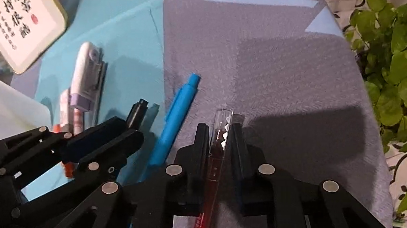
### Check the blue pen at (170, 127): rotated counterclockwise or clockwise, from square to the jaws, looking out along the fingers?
Clockwise

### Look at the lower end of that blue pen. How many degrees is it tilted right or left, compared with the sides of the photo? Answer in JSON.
{"direction": "left", "degrees": 24}

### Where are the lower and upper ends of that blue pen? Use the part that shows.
(147, 181) and (195, 73)

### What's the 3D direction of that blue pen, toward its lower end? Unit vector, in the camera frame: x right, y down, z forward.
[-0.39, 0.91, -0.10]

